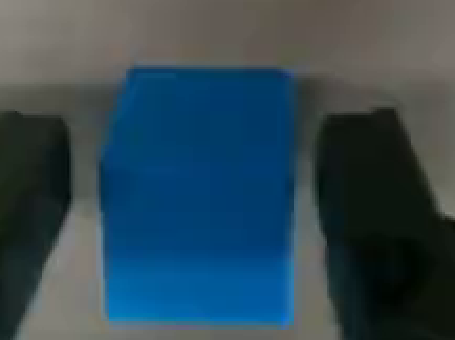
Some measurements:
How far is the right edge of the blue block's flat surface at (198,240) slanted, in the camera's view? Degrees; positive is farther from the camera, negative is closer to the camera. -6
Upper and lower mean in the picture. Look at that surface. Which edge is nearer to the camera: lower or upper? Upper
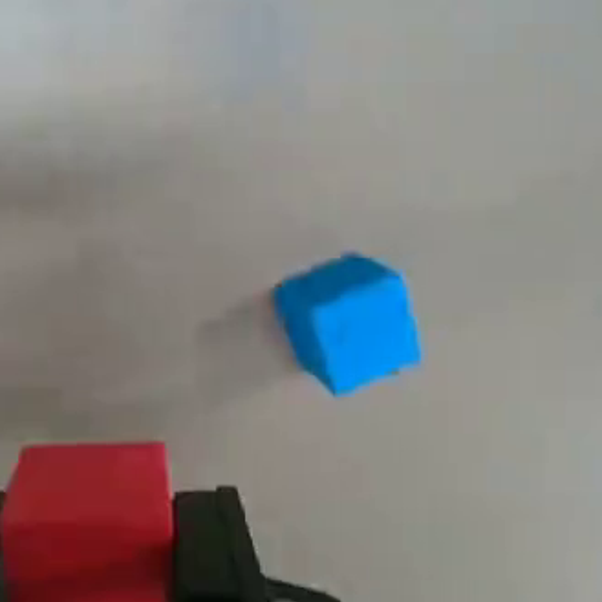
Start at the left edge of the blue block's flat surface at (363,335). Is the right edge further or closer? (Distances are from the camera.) Further
